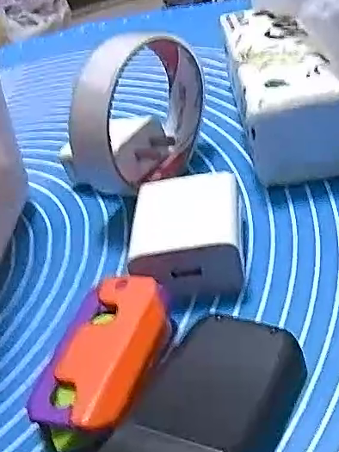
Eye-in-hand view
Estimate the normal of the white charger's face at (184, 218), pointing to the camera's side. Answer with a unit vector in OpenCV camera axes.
[-0.22, -0.77, -0.60]

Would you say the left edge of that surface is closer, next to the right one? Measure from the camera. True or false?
false

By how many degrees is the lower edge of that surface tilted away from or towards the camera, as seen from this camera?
towards by 53 degrees

